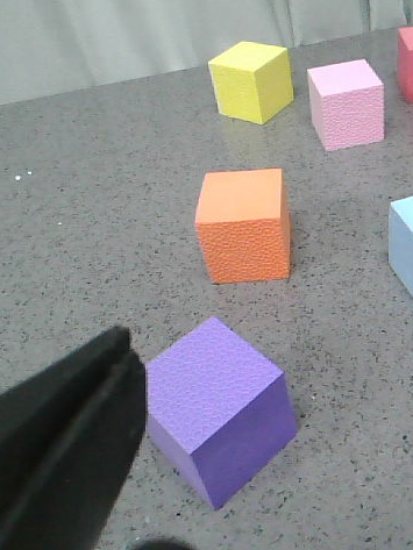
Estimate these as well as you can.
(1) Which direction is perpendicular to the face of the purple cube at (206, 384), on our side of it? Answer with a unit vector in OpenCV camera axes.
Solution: [-0.21, -0.71, -0.67]
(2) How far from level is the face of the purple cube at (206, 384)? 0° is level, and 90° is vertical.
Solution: 0 deg.
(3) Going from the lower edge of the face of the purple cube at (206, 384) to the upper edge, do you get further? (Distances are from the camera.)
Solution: Yes.
